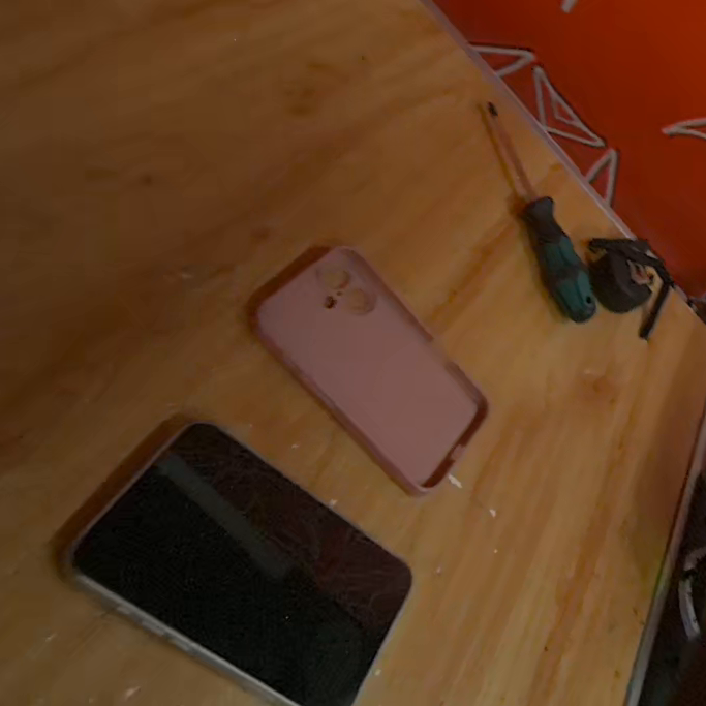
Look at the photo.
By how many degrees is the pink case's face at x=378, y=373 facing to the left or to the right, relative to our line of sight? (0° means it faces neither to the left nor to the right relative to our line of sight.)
33 degrees to the right.

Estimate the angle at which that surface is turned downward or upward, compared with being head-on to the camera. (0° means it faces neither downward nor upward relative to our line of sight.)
23 degrees upward.

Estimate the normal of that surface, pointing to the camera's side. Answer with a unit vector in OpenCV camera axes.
[0.50, -0.35, -0.79]

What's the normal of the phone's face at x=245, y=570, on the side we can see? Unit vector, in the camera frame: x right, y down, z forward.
[0.49, -0.34, -0.80]

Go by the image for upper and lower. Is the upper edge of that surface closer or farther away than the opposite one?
Farther away.

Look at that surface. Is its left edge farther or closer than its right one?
Closer.

